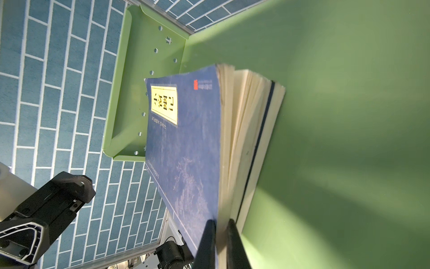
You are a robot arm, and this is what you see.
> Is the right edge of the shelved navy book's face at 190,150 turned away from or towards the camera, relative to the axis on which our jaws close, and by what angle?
towards the camera by 54°
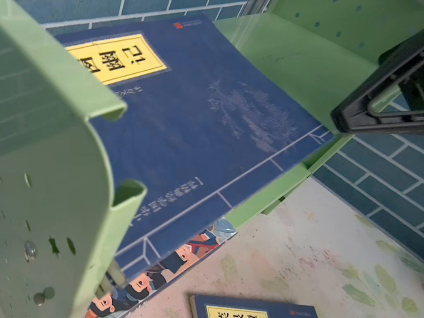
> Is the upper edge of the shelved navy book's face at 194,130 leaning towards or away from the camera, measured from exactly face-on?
away from the camera
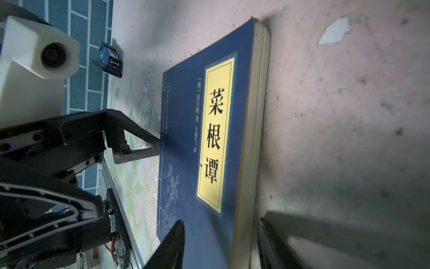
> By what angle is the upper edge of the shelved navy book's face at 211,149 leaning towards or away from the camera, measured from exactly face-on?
0°
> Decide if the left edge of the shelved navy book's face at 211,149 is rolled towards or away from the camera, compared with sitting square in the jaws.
away from the camera
